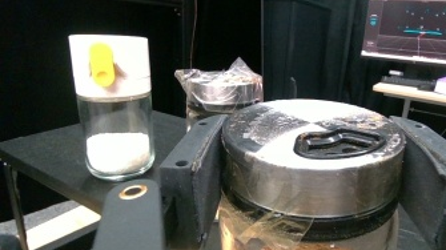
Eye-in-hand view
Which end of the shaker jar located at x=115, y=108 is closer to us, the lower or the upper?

The upper end.

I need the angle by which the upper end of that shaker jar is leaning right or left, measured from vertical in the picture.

Left by 4°.

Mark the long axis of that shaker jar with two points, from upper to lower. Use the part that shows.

x=110, y=35 and x=121, y=180

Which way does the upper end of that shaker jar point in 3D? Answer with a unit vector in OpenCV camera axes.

[0.06, -0.91, -0.42]

